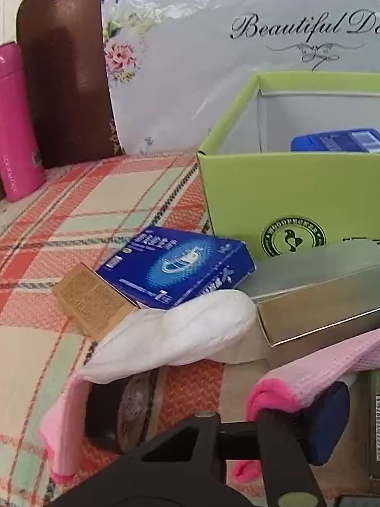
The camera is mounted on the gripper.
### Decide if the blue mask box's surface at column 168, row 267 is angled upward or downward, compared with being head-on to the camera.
Up

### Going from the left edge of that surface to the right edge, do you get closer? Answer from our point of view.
Yes

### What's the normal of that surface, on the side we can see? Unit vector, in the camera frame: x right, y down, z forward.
(-0.43, -0.79, -0.44)

